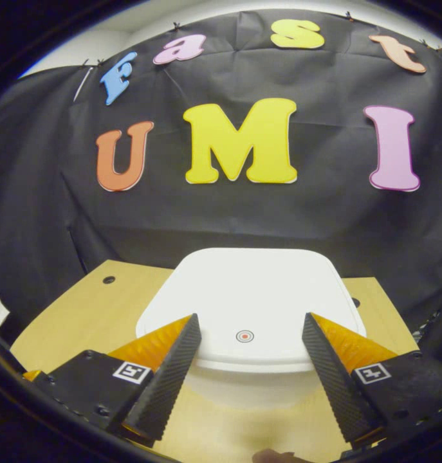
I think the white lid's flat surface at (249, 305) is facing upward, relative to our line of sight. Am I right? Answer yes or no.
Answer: Yes
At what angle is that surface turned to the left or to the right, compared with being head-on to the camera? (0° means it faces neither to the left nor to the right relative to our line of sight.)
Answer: 0 deg
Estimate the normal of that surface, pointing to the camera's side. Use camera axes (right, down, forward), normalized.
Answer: (-0.05, -0.92, -0.39)
